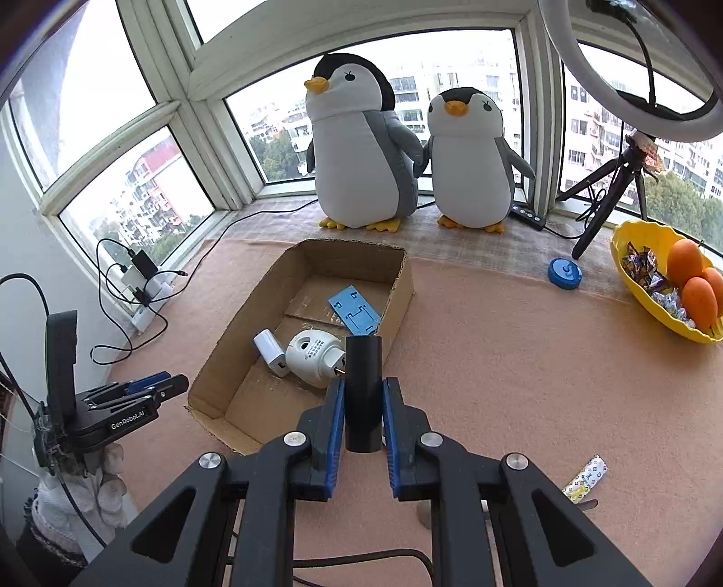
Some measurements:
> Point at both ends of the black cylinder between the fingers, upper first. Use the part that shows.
(362, 335) and (364, 453)
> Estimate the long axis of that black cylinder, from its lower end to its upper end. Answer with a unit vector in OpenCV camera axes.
(-0.02, -0.98, 0.21)
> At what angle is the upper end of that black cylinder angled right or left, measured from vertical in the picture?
1 deg left.
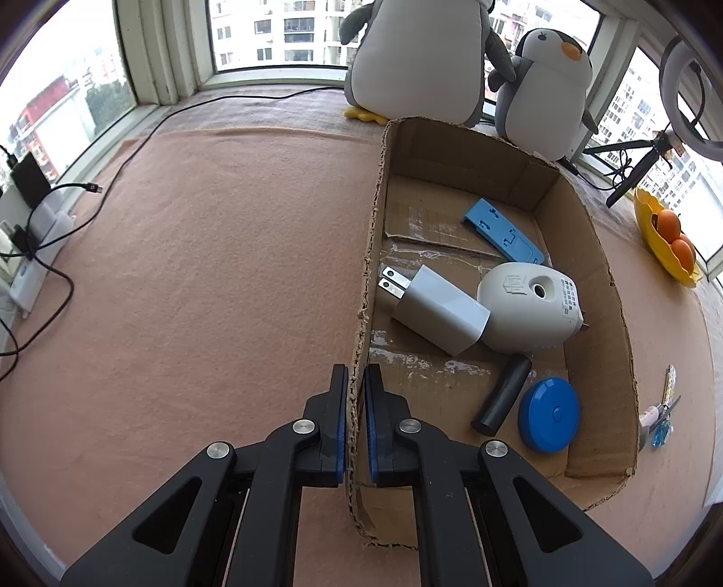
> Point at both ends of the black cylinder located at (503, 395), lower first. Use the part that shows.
(480, 433) and (524, 355)
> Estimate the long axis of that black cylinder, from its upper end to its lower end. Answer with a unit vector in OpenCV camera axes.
(-0.65, 0.65, -0.40)
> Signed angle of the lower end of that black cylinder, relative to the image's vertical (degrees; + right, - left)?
-29
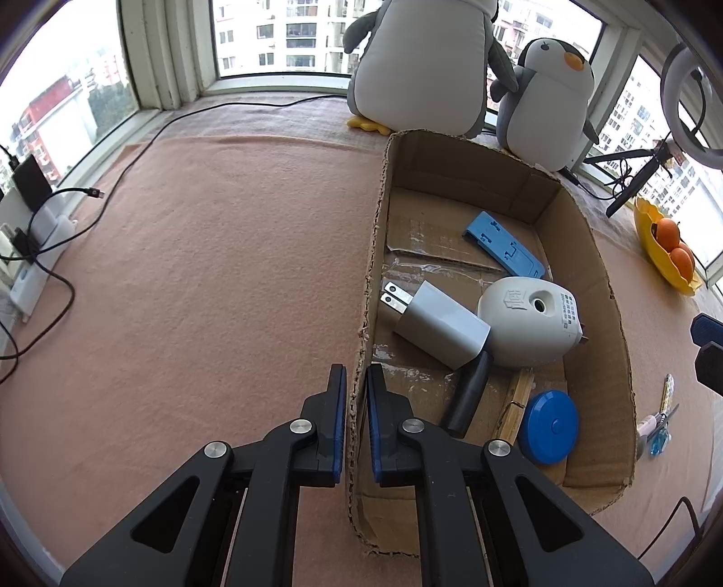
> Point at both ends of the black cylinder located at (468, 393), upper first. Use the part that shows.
(485, 350) and (448, 435)
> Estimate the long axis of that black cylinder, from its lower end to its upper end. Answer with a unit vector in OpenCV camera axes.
(0.49, -0.77, 0.41)
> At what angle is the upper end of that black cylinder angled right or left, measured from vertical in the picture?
23 deg right.
